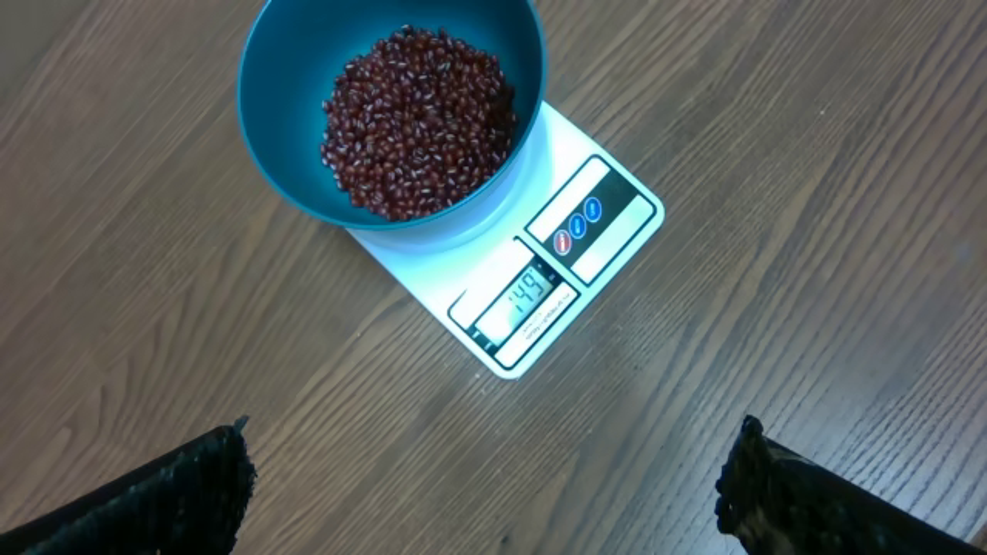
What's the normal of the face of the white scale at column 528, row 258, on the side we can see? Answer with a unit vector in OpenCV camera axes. (-0.07, -0.07, -0.99)
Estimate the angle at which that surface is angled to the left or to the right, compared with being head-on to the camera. 0 degrees.
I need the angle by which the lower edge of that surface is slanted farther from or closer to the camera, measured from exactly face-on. 6 degrees closer to the camera.
